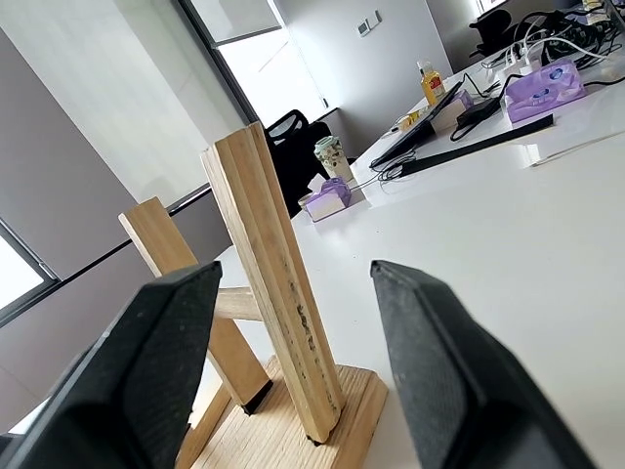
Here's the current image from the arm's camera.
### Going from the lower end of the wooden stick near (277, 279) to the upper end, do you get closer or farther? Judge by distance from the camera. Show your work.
Ends: upper (229, 131); lower (329, 439)
Axis, lower to upper (right, down, forward): x=-0.25, y=-0.93, z=-0.25
Result: Closer

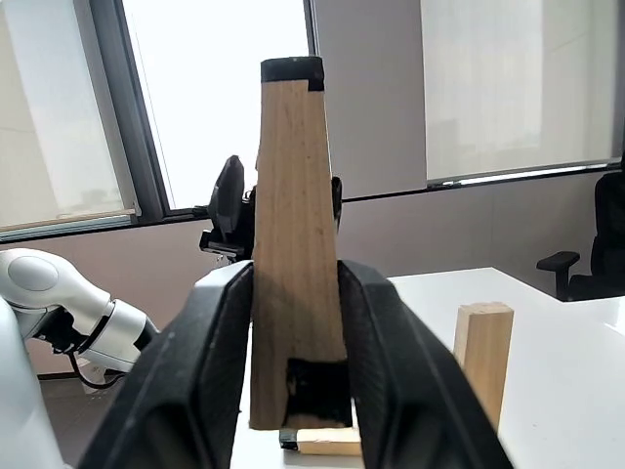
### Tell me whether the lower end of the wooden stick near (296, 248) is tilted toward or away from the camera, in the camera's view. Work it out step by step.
Ends: lower (301, 435); upper (289, 57)
Axis, upper to lower (right, down, forward): x=0.05, y=0.94, z=-0.35
Result: Toward

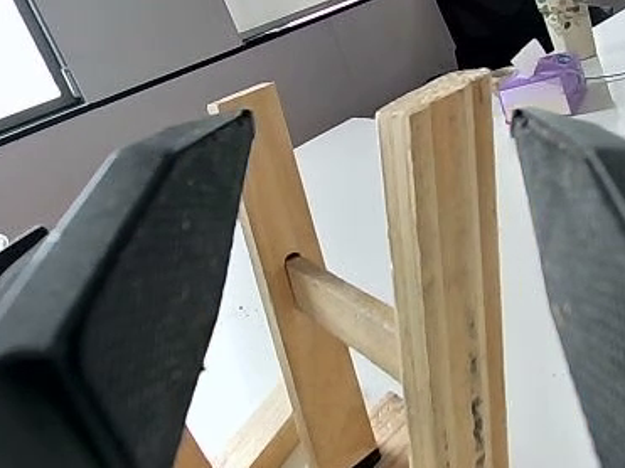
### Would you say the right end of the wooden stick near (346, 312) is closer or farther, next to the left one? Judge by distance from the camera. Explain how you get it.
Ends: right (411, 360); left (284, 267)
Axis, left to right (right, down, forward): x=0.50, y=0.28, z=-0.82
Result: Closer

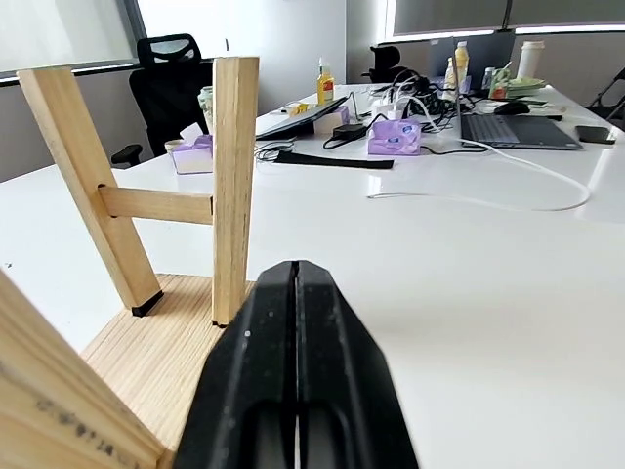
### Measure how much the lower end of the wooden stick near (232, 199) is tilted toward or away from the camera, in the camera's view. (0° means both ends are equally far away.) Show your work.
Ends: lower (226, 324); upper (237, 54)
Axis, upper to lower (right, down, forward): x=-0.17, y=0.89, z=0.42
Result: Away by 24°

